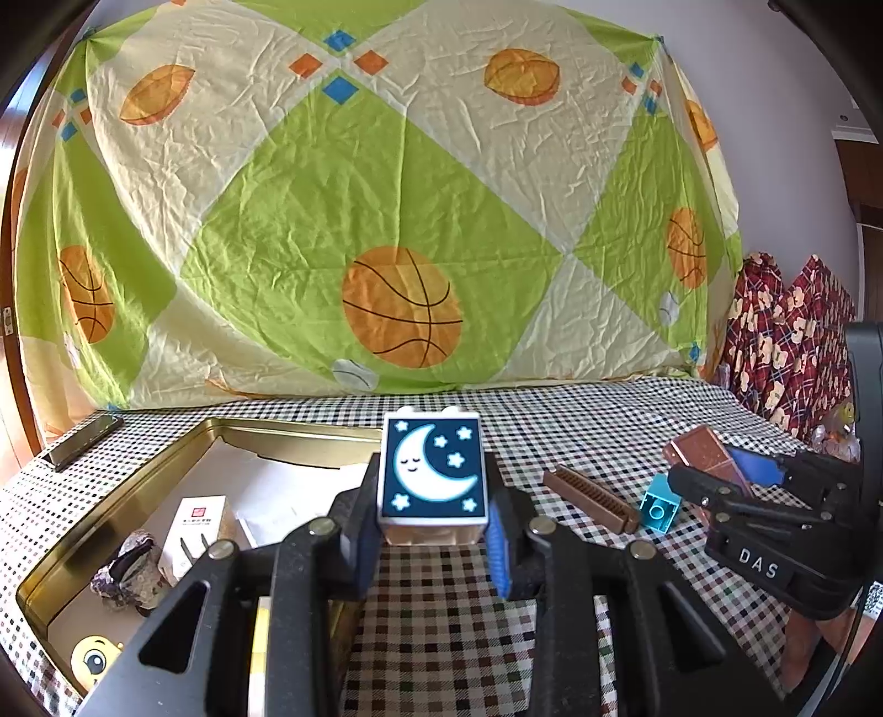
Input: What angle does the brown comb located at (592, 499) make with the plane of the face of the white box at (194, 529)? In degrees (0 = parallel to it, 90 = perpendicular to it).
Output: 2 deg
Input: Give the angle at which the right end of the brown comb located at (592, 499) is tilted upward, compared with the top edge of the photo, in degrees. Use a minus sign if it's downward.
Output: -34
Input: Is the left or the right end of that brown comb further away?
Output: the left end
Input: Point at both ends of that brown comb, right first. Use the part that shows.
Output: (637, 529) and (546, 469)
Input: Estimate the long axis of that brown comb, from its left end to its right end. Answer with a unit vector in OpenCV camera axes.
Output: [0.47, 0.22, -0.86]
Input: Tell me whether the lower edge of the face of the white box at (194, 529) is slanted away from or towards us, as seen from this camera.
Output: towards us
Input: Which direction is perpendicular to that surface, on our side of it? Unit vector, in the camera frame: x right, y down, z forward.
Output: [0.03, -0.96, -0.27]
